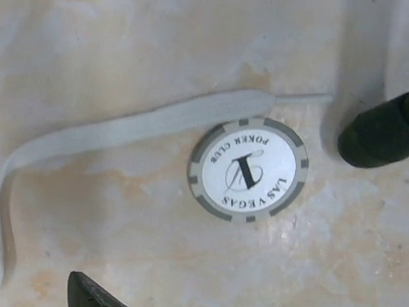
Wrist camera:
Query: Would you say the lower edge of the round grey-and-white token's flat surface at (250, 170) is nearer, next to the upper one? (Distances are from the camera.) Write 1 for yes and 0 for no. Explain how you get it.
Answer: Normal (right, down, forward): x=0.14, y=0.14, z=-0.98
Result: 0
